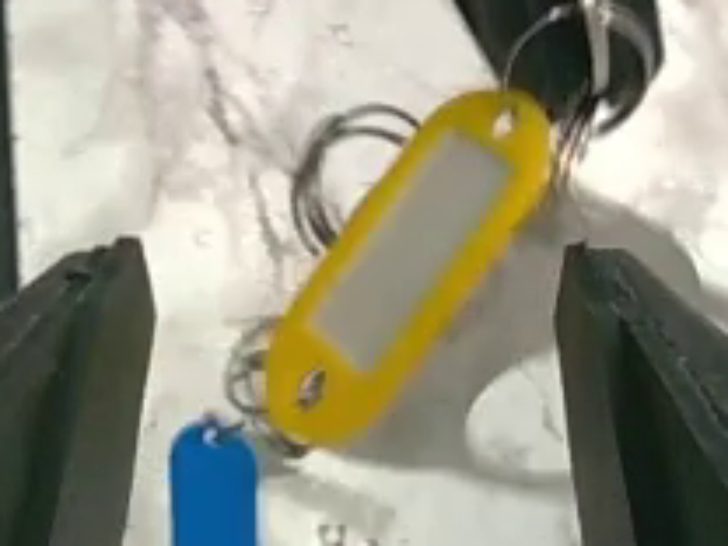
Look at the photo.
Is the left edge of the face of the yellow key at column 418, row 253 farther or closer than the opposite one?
farther

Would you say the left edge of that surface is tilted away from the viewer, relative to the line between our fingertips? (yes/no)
yes

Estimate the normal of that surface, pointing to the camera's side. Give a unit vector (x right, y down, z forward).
x=-0.56, y=-0.34, z=-0.75

